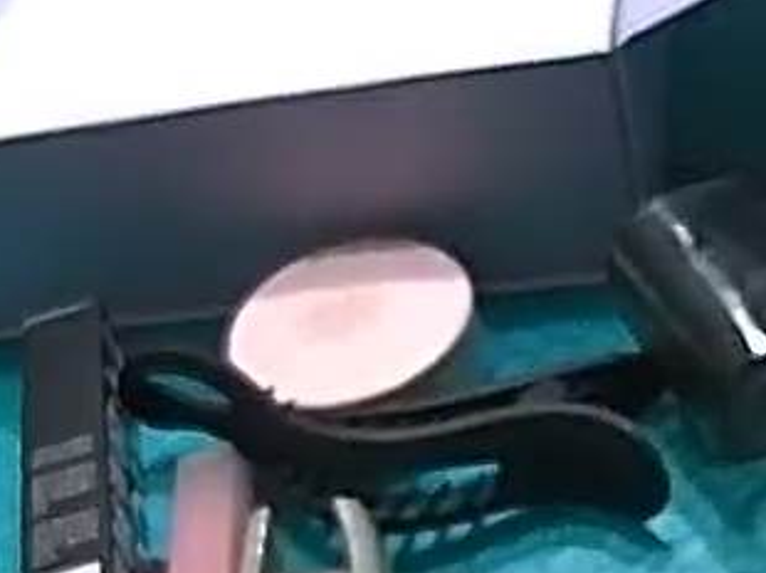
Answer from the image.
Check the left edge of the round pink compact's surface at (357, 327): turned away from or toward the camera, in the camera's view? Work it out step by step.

Normal (right, down, forward): (-0.24, -0.73, -0.64)
Result: away

